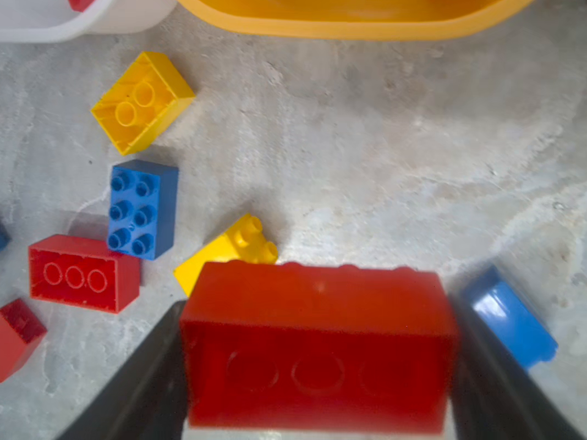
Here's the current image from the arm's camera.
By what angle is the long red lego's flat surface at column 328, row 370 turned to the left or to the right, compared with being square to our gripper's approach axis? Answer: 2° left
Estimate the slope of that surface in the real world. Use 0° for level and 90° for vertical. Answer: 15°
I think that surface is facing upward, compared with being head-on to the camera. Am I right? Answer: no
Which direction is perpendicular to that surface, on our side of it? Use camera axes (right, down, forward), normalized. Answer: x=-0.10, y=0.51, z=-0.86
